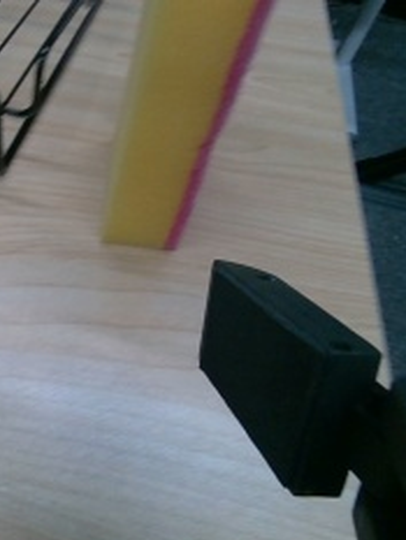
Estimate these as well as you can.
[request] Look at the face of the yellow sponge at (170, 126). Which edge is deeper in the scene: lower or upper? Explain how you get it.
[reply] Normal (right, down, forward): x=0.00, y=0.78, z=-0.62
Result: the lower edge
